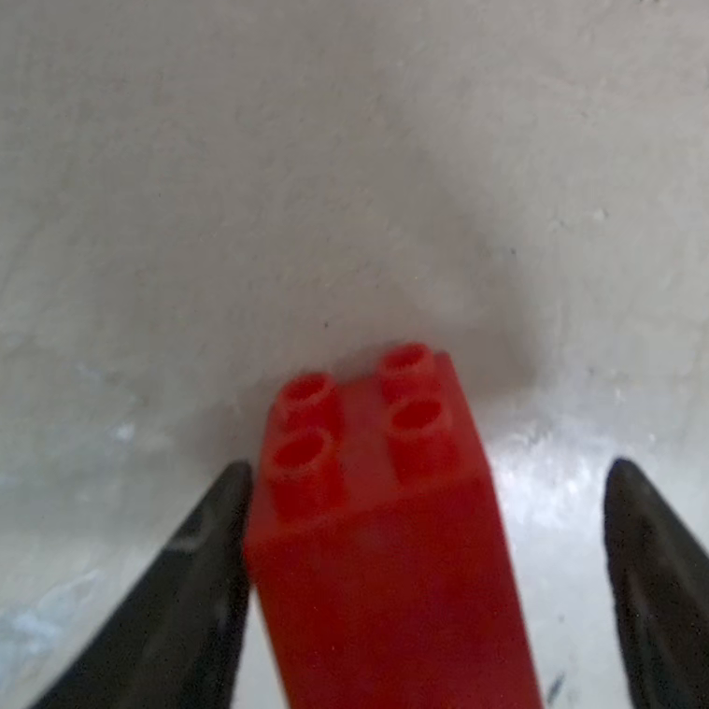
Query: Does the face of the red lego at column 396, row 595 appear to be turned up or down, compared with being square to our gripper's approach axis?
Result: up
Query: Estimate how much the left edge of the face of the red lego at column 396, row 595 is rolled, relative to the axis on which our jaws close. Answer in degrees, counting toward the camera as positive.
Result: 6
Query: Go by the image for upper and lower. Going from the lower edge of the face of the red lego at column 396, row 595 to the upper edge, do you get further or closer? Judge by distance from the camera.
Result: closer
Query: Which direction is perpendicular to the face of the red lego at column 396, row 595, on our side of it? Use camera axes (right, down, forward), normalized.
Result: x=0.01, y=0.40, z=-0.92
